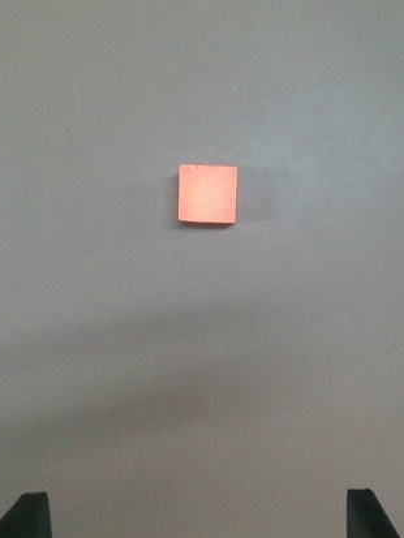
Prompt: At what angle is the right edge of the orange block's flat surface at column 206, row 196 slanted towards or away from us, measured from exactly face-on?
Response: 4° towards us.

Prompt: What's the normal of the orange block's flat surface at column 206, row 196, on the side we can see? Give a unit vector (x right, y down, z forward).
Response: [-0.07, 0.08, -0.99]

